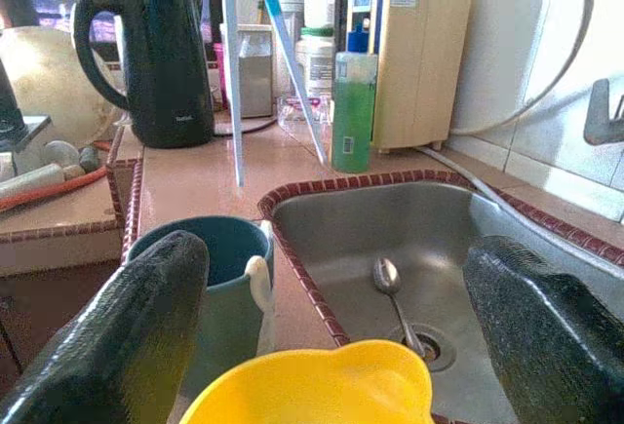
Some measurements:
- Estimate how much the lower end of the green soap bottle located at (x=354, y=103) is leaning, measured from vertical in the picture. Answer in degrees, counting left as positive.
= 4
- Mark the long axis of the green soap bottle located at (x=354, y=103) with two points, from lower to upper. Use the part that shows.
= (x=349, y=173) and (x=358, y=25)
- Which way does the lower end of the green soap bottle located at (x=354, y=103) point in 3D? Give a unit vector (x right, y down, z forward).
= x=-0.03, y=0.94, z=0.34
